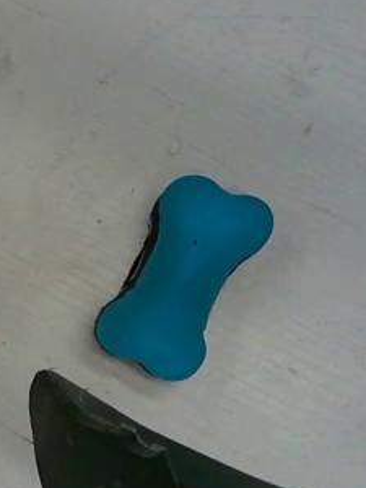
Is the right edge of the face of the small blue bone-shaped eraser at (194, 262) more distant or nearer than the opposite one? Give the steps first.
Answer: Normal (right, down, forward): (0.15, -0.16, -0.97)
Result: More distant
